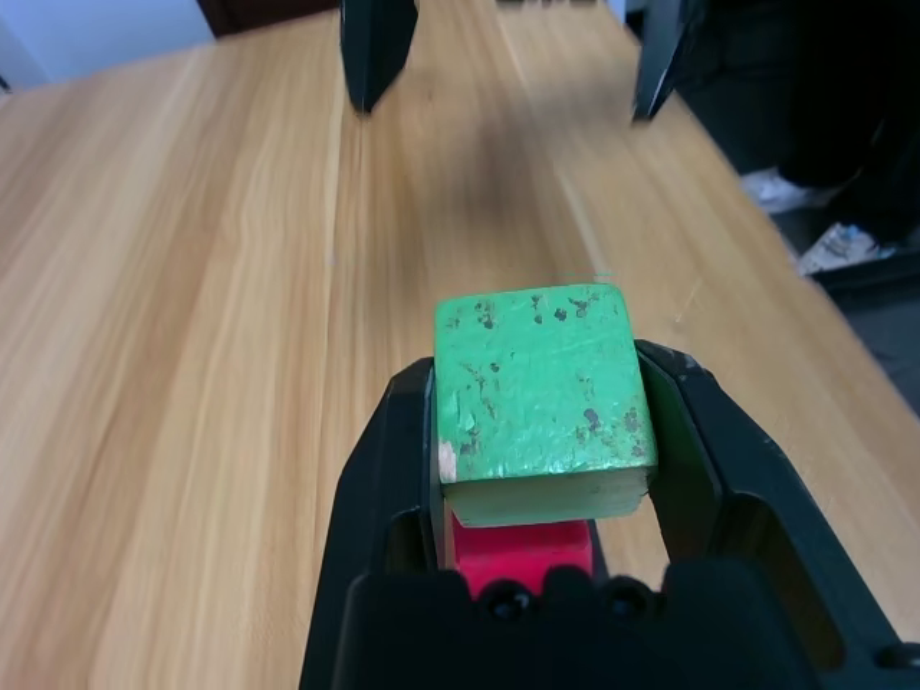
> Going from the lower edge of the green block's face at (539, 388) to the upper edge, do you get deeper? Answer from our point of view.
yes
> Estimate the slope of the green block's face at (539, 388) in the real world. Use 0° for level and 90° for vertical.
9 degrees
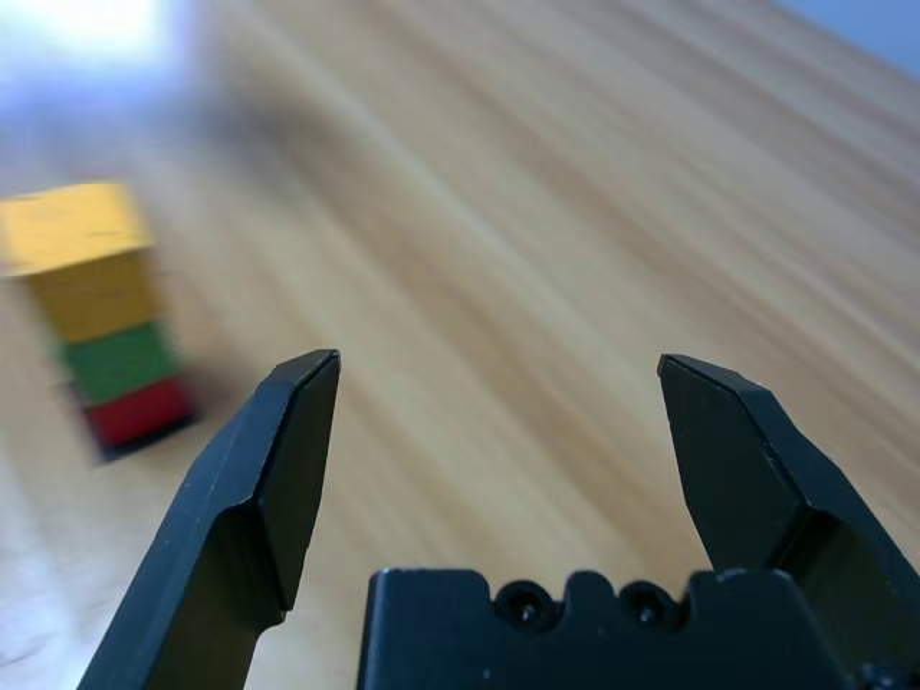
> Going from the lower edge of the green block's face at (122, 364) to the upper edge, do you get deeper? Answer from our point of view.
no
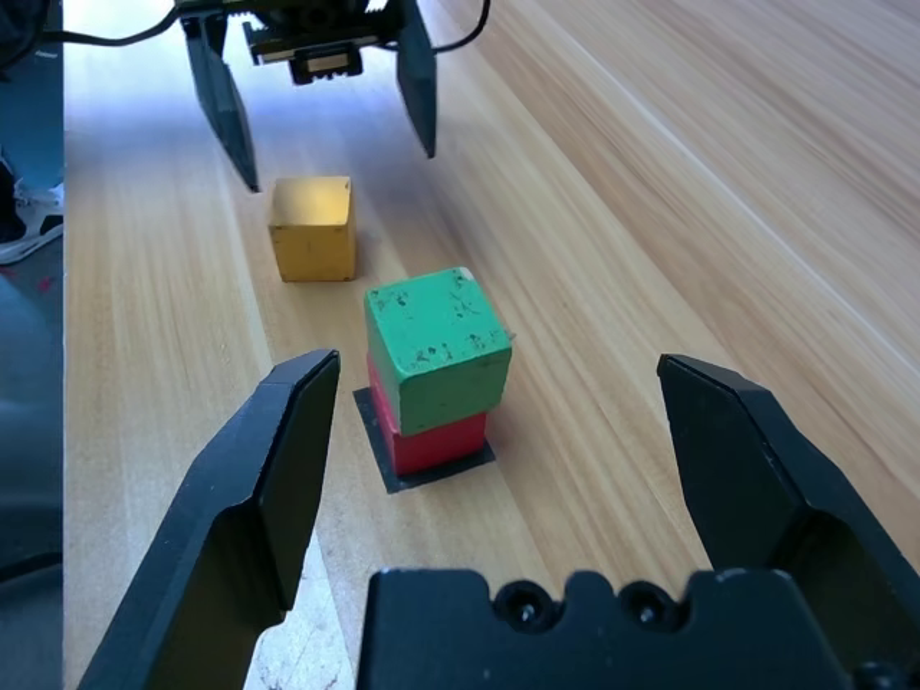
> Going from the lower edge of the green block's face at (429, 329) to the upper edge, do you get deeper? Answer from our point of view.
yes
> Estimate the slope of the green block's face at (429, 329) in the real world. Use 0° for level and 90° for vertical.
3 degrees
